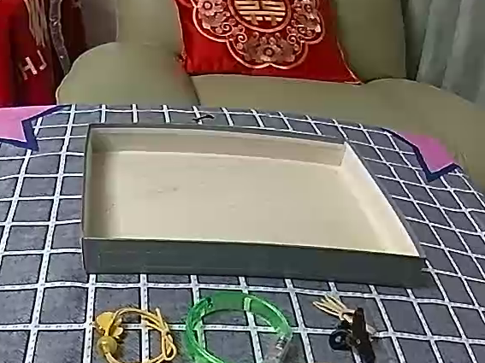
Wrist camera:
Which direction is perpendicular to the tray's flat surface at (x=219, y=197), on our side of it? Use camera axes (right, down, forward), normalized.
[0.16, -0.86, -0.49]
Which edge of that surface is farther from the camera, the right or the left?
The right edge.
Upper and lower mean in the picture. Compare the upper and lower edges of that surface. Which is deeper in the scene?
The upper edge.
